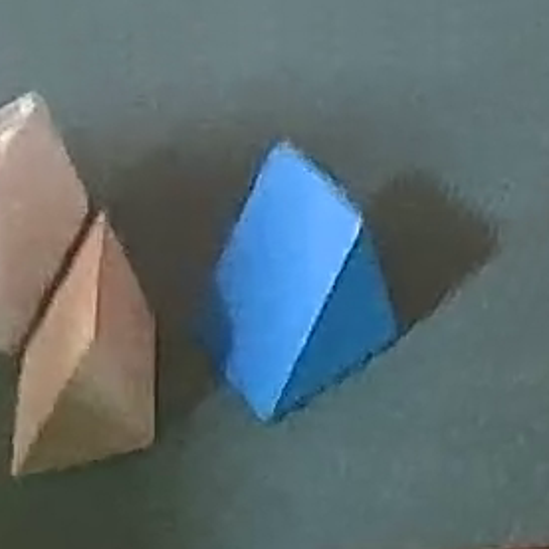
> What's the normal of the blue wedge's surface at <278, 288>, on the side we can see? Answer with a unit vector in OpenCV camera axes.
[-0.78, -0.14, -0.61]
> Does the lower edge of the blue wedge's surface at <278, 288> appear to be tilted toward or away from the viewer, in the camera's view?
Toward.
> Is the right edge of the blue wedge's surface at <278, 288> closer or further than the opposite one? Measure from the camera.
Closer.
